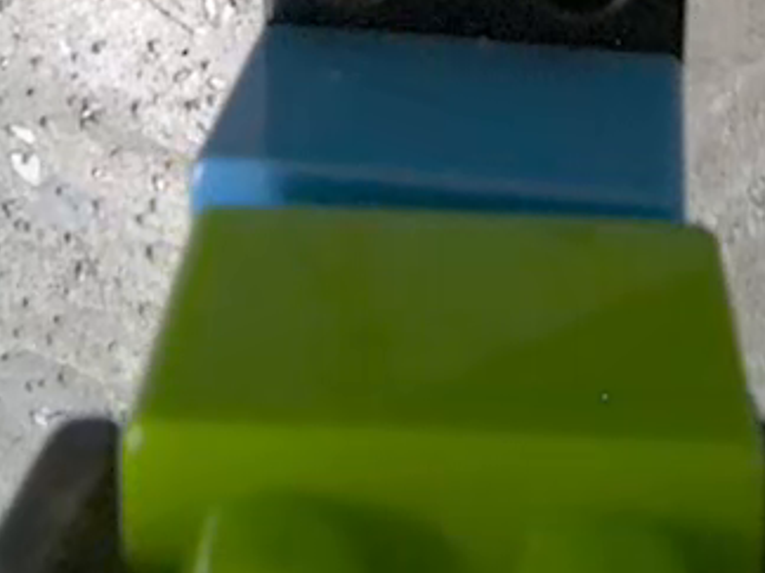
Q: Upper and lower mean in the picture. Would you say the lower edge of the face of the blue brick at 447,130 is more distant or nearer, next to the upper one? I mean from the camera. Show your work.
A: Normal (right, down, forward): (-0.01, -0.82, -0.58)
Result: nearer
